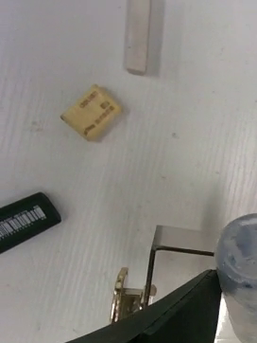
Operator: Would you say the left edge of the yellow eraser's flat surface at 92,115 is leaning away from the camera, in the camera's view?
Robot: yes
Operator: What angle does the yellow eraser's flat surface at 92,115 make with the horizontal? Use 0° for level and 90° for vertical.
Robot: 1 degree
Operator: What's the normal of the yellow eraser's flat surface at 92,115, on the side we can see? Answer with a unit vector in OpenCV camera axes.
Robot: (-0.08, 0.02, -1.00)
